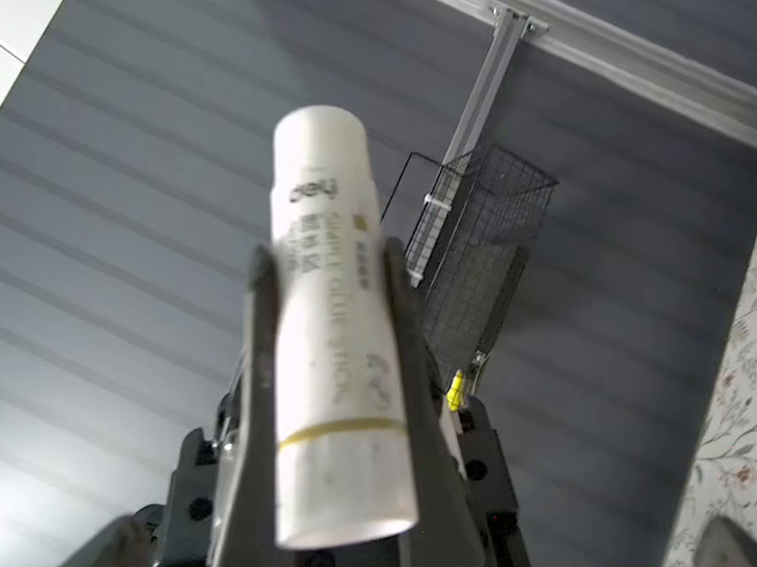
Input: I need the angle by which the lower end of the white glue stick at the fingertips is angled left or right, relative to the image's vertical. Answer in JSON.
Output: {"direction": "right", "degrees": 4}
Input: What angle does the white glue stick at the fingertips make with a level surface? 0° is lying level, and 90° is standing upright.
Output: 29 degrees
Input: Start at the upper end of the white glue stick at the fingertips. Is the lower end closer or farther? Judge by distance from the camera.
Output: closer
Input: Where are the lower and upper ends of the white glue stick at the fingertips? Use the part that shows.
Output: (351,544) and (316,106)
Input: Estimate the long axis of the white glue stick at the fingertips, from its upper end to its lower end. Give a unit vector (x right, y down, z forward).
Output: (0.12, 0.89, -0.44)
